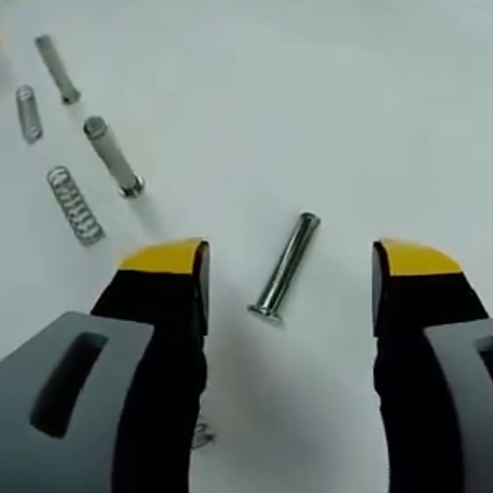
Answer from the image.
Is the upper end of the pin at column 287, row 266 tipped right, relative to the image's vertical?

yes

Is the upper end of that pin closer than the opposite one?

no

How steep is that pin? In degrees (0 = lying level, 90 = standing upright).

3°

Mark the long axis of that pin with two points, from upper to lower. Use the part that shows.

column 311, row 213 and column 261, row 317

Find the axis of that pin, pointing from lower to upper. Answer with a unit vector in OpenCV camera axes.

[0.45, -0.86, 0.22]

